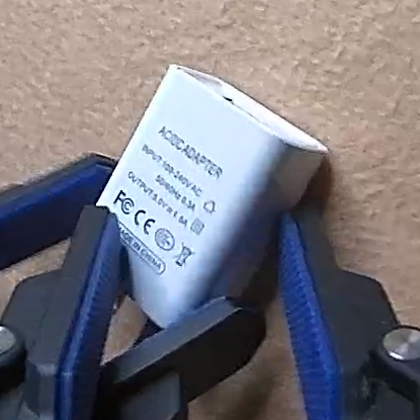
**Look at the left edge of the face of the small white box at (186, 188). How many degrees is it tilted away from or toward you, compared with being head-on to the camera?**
32° away

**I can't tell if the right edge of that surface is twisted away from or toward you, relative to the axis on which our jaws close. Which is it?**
Toward

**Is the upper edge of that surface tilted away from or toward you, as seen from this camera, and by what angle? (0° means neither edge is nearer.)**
2° away

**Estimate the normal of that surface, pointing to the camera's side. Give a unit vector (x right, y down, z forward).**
(-0.50, 0.00, -0.86)

